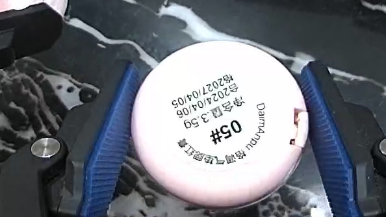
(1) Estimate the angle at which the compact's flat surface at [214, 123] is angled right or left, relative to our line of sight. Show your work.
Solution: Normal (right, down, forward): (-0.16, -0.29, -0.94)
Result: left by 7 degrees
